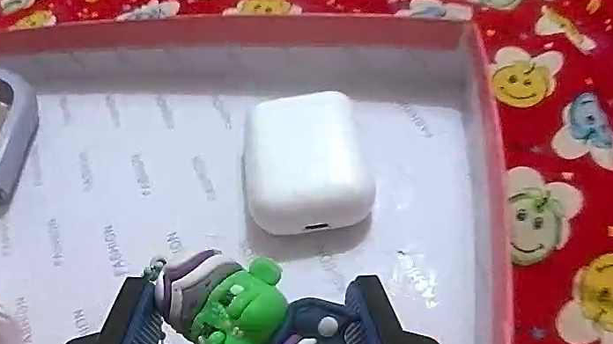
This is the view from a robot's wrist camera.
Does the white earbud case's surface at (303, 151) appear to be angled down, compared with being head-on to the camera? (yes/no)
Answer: No
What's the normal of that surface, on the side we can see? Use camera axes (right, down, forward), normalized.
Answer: (-0.13, -0.57, -0.81)
